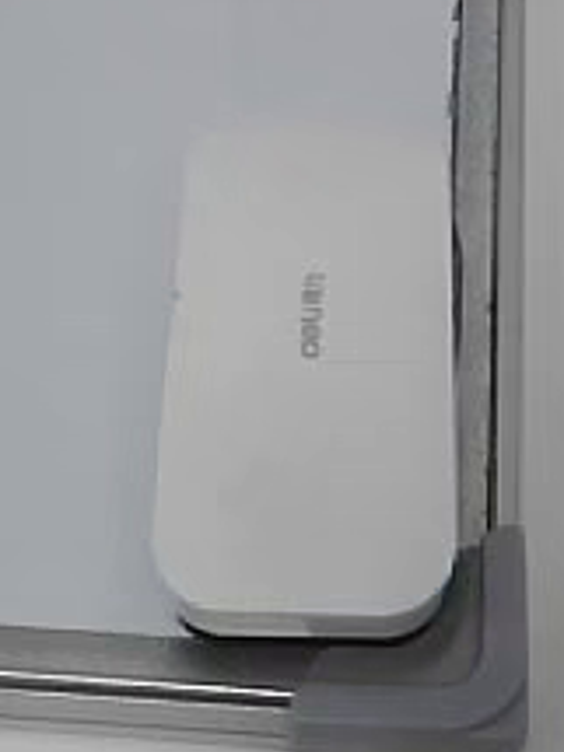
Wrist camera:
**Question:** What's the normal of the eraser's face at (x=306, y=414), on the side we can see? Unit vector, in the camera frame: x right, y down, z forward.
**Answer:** (-0.02, -0.61, -0.79)

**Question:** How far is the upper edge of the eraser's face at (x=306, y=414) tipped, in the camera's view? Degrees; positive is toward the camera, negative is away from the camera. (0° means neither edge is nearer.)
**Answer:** -36

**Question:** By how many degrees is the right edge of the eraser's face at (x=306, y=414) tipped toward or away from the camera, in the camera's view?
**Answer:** 0°

